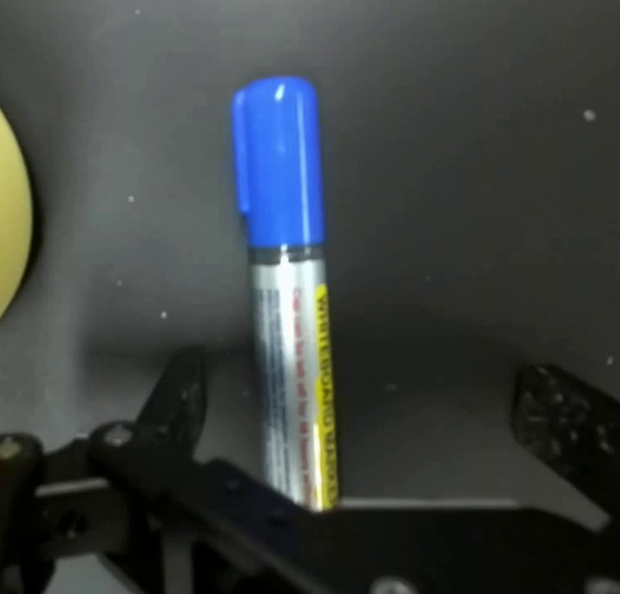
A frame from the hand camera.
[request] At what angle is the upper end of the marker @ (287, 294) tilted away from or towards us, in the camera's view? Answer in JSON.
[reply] {"direction": "towards", "degrees": 11}
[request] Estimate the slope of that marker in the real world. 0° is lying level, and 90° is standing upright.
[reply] 0°
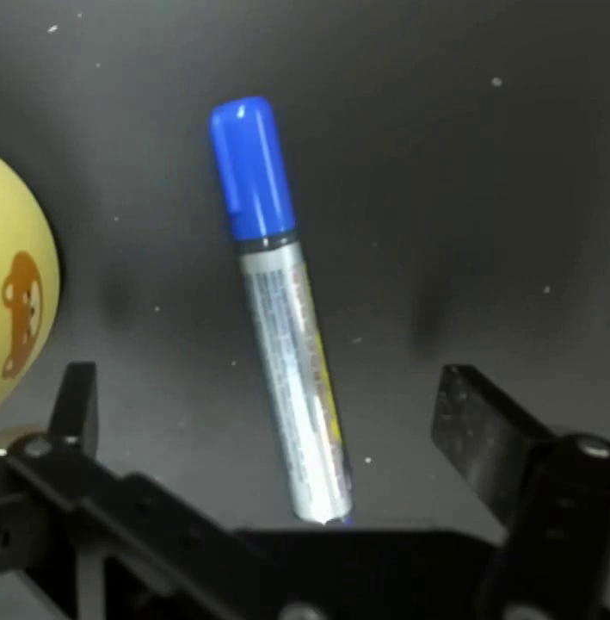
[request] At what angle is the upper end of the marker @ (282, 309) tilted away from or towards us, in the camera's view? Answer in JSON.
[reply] {"direction": "towards", "degrees": 19}
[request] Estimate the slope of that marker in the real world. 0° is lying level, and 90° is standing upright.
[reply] 1°
